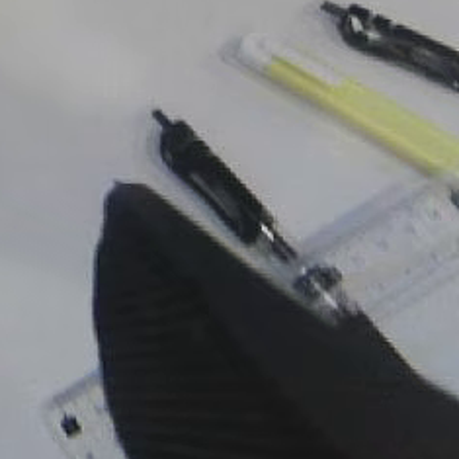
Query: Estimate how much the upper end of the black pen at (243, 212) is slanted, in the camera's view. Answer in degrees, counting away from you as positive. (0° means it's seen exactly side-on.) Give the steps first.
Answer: Ends: upper (148, 116); lower (349, 319)
Axis, lower to upper (right, down, forward): [-0.67, -0.73, 0.12]
Result: 7
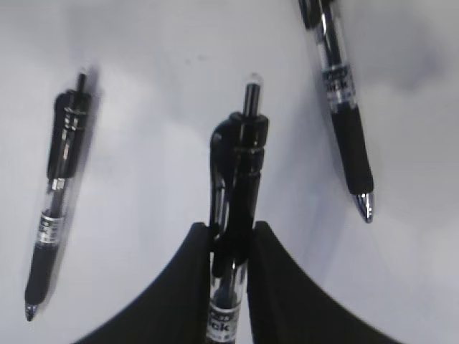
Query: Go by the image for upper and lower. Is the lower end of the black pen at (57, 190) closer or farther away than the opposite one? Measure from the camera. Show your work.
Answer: Ends: lower (33, 320); upper (78, 72)
Axis, upper to lower (right, down, forward): [-0.30, 0.89, 0.33]
Result: Farther away.
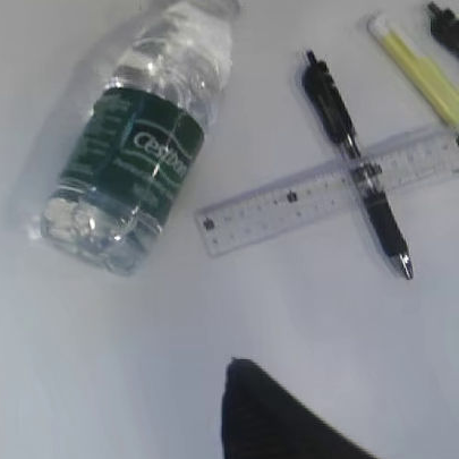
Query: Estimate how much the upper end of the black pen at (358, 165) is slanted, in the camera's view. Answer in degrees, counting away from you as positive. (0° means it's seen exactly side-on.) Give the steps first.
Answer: Ends: upper (306, 53); lower (411, 278)
Axis, lower to upper (right, down, forward): [-0.40, -0.92, 0.02]
Result: 2
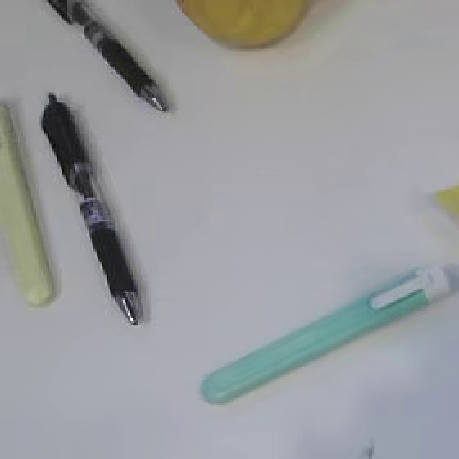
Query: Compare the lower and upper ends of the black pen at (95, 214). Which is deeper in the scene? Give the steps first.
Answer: Ends: upper (48, 96); lower (138, 323)
Axis, lower to upper (right, down, forward): [-0.31, -0.77, 0.55]
Result: Upper.
